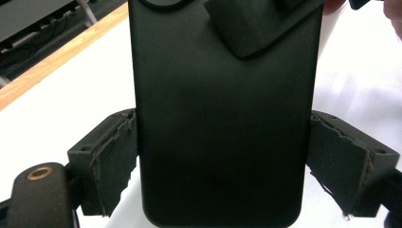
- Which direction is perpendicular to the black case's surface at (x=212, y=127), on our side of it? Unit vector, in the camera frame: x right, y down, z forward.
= [-0.04, 0.13, -0.99]
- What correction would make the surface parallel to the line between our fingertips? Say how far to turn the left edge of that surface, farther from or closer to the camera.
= Turn it 2 degrees closer to the camera.
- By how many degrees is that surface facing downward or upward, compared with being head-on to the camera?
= 11 degrees downward.
